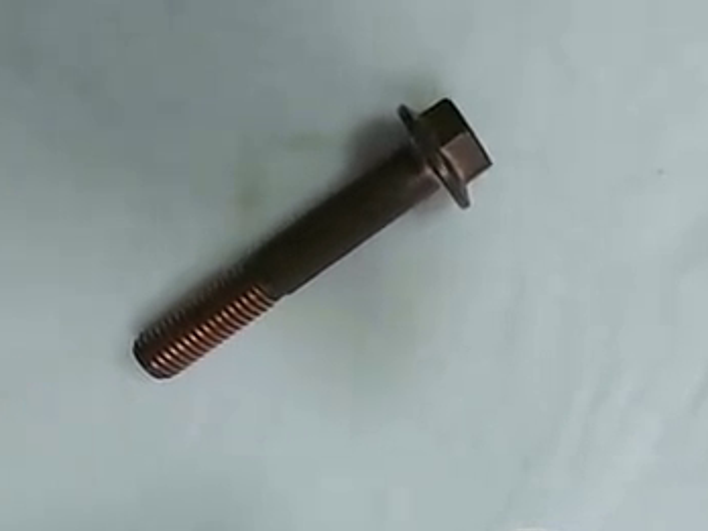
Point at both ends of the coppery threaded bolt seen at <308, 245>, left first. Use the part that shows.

<138, 362> and <472, 132>

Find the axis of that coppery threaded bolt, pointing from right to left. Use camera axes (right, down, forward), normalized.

[-0.81, 0.56, 0.19]

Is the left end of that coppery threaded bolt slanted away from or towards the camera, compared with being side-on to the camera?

away

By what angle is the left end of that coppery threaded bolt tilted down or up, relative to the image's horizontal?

35 degrees down

